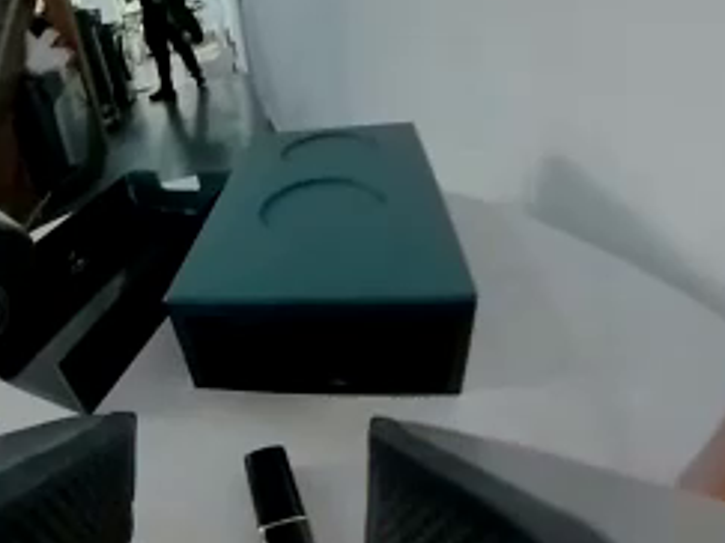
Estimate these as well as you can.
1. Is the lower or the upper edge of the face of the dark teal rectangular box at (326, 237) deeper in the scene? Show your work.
Normal (right, down, forward): x=-0.03, y=-0.80, z=-0.60
Result: the upper edge
